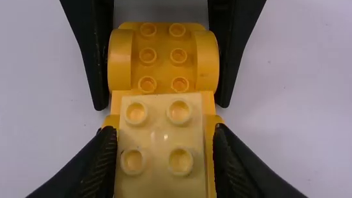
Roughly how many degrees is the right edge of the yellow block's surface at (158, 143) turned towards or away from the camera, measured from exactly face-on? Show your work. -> Normal (right, down, forward): [0.00, -0.18, -0.98]
Result: 4 degrees towards
